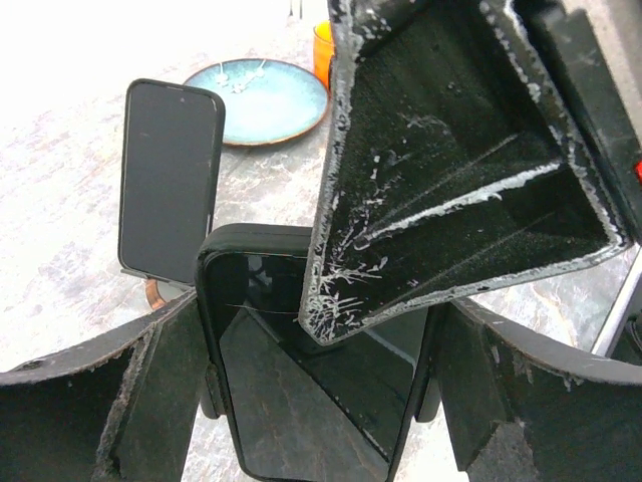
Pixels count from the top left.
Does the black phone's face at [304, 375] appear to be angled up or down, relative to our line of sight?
down

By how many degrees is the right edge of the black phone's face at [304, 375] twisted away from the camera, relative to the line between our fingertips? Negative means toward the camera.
-5

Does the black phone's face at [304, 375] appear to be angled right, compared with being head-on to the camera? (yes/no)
no

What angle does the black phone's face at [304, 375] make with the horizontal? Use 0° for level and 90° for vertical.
68°

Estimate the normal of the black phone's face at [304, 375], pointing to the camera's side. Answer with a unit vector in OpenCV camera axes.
(-0.10, 0.49, -0.87)

